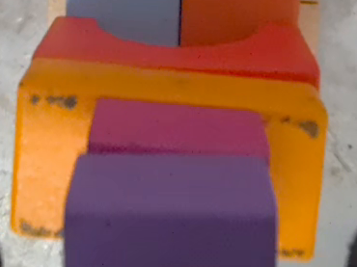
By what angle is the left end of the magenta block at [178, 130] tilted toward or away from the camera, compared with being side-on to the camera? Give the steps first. Ends: left [90, 124]; right [267, 136]
Axis, right to left (right, down, forward): (-1.00, -0.06, 0.00)
Result: 0°.
